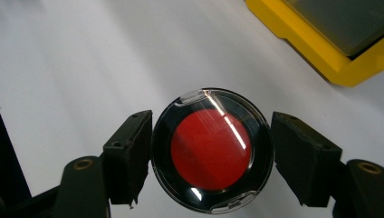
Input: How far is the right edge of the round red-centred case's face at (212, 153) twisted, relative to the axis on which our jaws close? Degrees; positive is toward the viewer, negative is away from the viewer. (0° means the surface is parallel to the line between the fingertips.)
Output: 0
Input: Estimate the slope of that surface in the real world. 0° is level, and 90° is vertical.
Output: 8°
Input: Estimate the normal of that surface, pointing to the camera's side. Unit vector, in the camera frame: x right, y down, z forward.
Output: [0.01, -0.19, -0.98]
